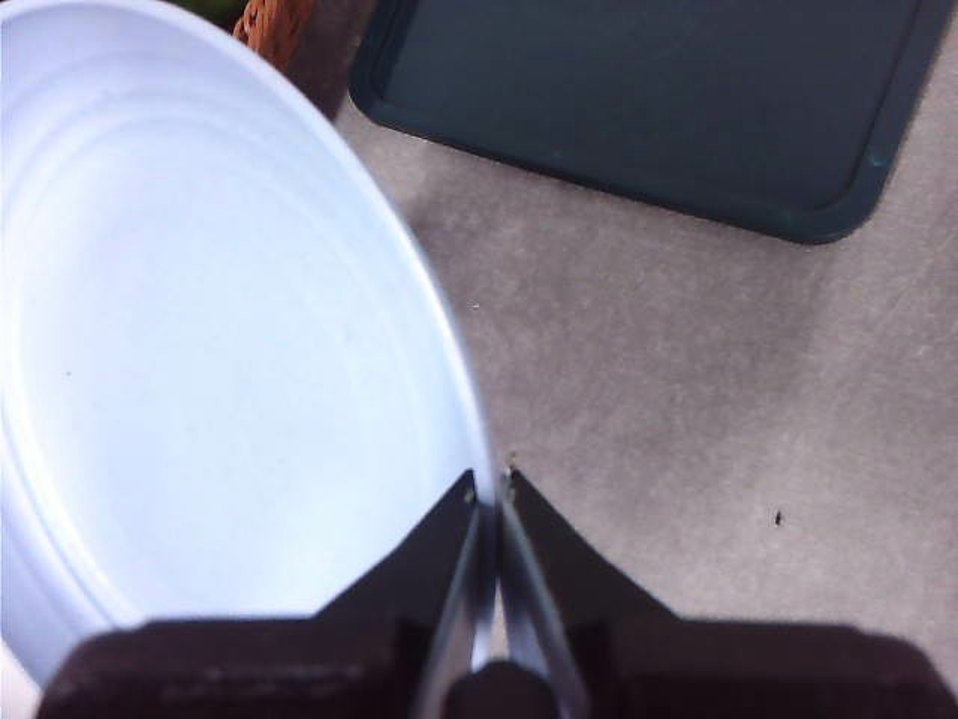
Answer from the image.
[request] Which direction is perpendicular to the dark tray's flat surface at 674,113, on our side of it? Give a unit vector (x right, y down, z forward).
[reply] (-0.31, -0.16, -0.94)
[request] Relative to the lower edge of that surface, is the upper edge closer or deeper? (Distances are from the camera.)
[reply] deeper
